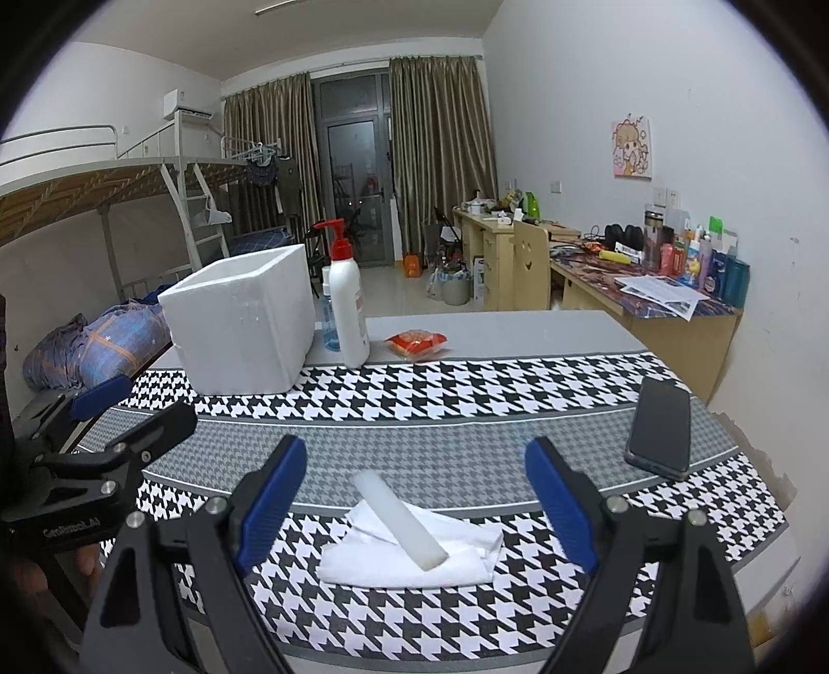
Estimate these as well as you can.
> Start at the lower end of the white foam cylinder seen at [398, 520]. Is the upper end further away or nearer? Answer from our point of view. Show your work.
Ends: upper [360, 472]; lower [438, 566]
Axis, lower to upper (right, down, forward): (-0.57, -0.32, 0.76)
Result: Further away.
